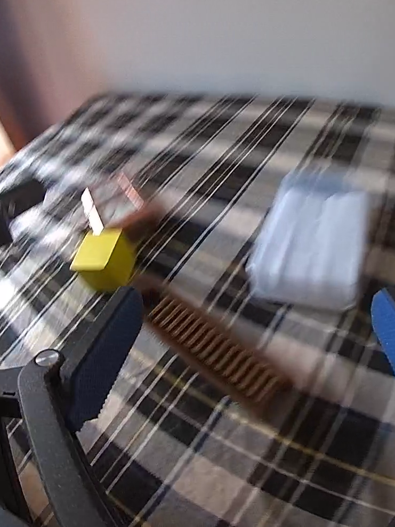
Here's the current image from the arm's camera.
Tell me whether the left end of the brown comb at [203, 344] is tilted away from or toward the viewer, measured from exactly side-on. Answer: Away
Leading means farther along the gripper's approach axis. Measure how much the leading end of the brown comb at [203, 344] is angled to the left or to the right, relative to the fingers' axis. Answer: 48° left
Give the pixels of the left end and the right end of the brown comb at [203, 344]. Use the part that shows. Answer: [136, 279] and [276, 402]
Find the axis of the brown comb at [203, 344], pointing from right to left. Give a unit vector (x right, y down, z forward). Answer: (-0.62, -0.46, 0.63)
